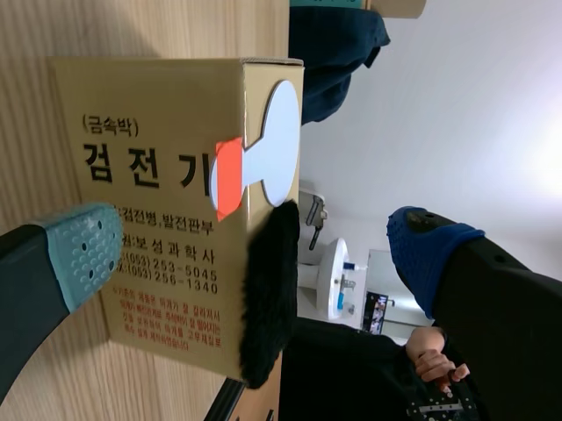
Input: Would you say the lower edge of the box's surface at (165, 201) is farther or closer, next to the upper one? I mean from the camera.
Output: Farther
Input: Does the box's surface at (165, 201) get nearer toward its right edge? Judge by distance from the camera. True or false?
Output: True
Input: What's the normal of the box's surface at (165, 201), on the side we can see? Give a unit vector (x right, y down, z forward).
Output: x=-0.31, y=0.35, z=-0.88
